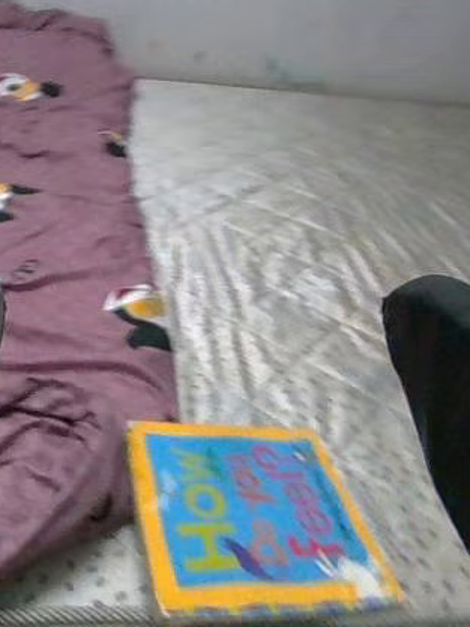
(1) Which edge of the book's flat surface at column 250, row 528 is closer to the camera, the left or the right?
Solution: left
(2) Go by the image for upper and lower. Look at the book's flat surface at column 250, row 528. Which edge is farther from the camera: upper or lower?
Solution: upper
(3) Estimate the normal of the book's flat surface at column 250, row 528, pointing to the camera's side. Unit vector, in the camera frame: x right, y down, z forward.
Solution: x=0.31, y=-0.80, z=-0.51
